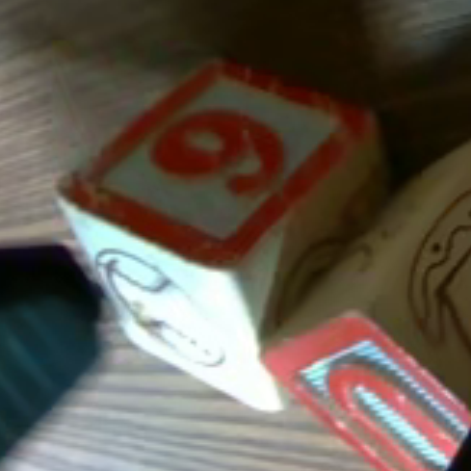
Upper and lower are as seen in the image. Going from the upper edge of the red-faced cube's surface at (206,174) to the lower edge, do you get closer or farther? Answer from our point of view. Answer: Closer
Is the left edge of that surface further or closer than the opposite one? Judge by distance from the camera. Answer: Further
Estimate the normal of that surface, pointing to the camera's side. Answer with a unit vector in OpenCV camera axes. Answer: [-0.27, -0.59, -0.76]
